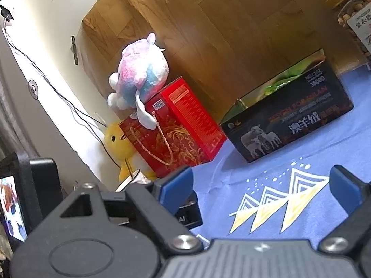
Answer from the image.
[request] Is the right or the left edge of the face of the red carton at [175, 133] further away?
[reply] Left.
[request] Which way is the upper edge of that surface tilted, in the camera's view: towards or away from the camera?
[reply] Towards.
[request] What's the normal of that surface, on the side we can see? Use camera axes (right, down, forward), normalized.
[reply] (-0.48, 0.52, -0.71)
